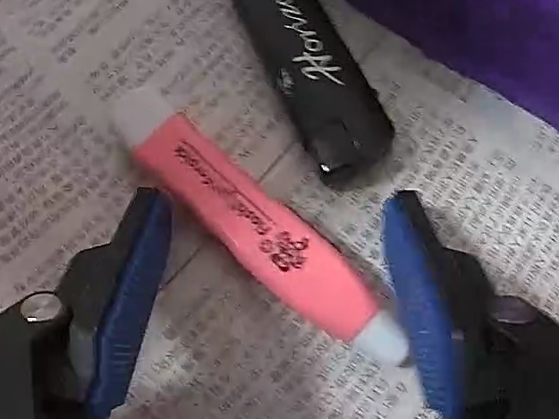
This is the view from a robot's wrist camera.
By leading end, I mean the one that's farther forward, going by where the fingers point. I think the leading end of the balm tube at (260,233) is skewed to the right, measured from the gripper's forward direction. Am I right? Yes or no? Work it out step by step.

Ends: left (121,96); right (406,360)
Axis, right to left (right, down, forward): x=-0.73, y=-0.66, z=0.18
Fingers: x=-0.01, y=-0.50, z=0.87
Result: no

